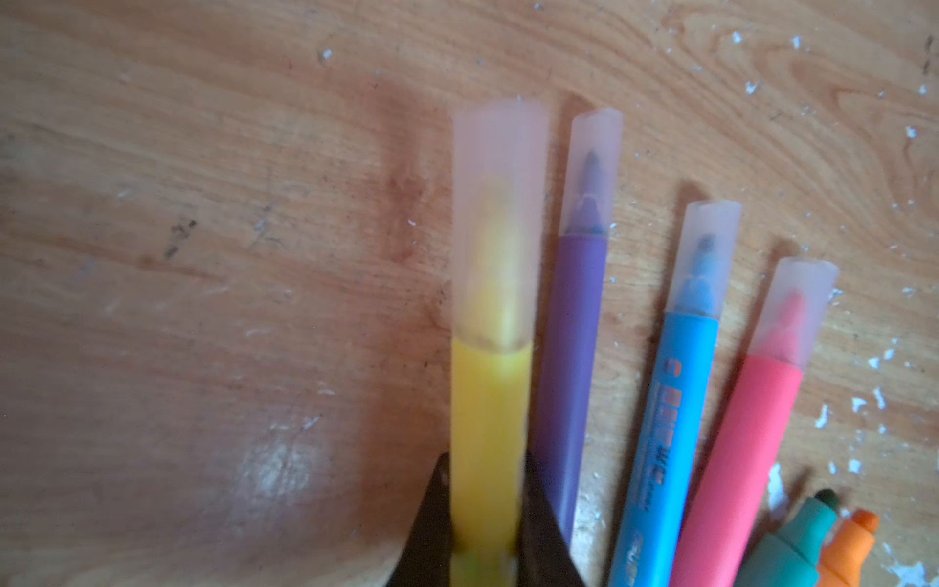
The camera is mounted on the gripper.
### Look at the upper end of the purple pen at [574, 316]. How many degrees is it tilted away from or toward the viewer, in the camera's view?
1° away from the viewer

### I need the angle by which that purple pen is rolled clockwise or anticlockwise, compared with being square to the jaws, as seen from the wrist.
11° clockwise

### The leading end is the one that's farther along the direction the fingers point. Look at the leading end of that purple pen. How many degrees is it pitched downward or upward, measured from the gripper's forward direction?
60° upward

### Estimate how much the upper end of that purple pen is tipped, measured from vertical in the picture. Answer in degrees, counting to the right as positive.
8

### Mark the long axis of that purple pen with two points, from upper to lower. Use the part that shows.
[602, 108] and [544, 536]

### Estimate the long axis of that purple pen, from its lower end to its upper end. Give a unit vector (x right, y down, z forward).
(0.16, -0.99, 0.03)

